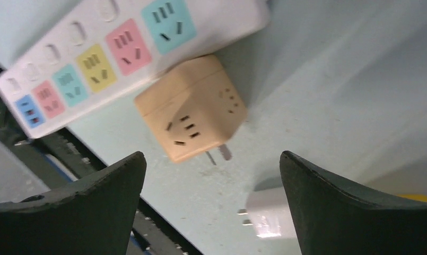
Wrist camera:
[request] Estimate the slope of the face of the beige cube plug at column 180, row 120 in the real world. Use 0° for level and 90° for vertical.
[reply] 1°
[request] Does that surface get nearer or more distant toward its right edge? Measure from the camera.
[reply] Nearer
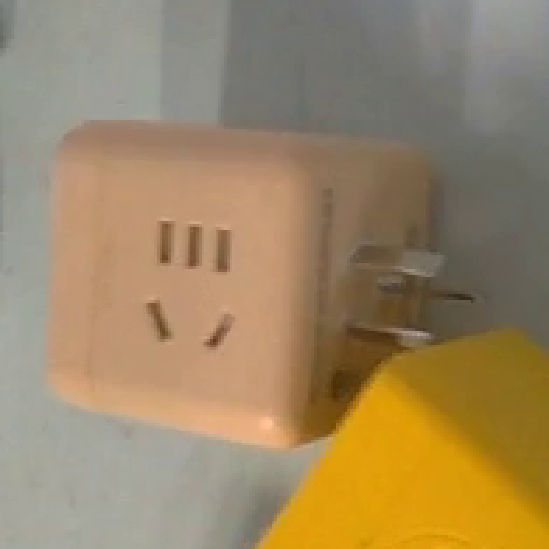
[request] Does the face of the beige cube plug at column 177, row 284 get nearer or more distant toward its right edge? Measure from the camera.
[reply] Nearer
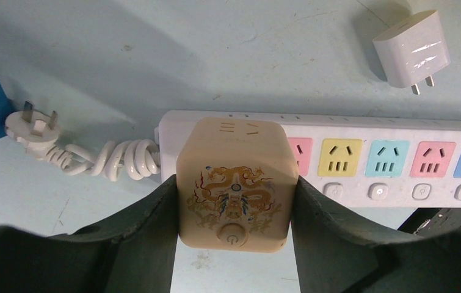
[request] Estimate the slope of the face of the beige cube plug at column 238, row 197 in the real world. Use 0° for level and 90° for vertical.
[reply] 7°
